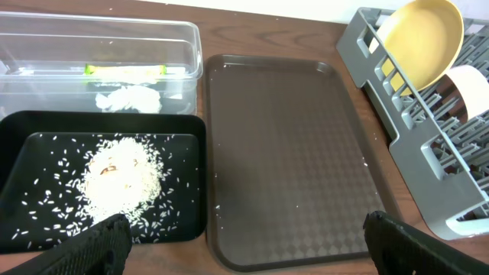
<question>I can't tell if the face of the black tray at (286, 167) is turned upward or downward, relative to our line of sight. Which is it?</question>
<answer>up</answer>
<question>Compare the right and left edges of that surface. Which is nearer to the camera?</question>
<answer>left</answer>
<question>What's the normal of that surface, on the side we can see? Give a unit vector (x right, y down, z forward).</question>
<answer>x=0.17, y=-0.54, z=-0.82</answer>
